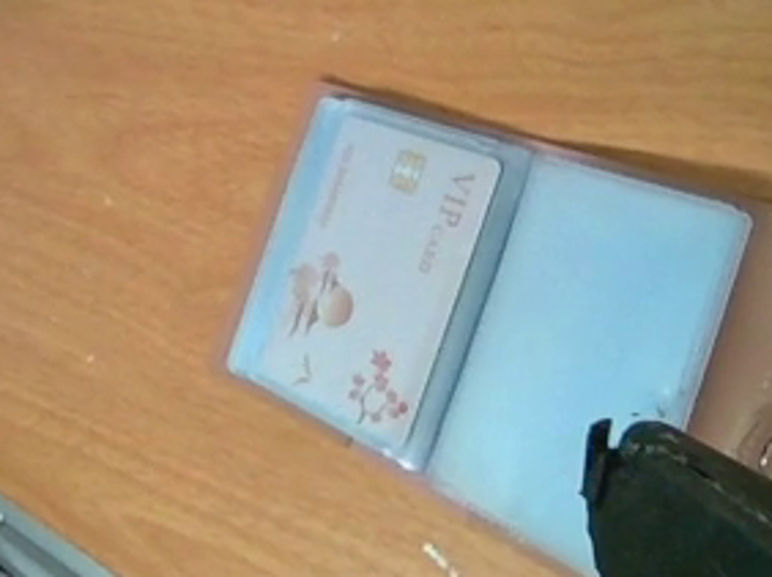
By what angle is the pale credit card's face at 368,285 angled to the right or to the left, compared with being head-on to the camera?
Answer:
To the left by 31°
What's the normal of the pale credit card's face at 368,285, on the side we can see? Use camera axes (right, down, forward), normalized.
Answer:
(-0.49, -0.09, -0.86)
